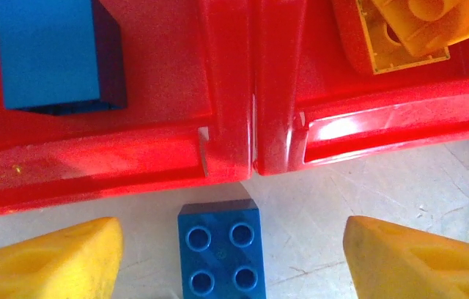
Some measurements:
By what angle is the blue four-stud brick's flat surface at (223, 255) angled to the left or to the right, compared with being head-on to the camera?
to the right by 2 degrees
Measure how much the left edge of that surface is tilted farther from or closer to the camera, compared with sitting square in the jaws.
closer to the camera by 3 degrees
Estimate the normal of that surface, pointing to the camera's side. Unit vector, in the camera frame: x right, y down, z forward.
[0.07, -0.04, -1.00]
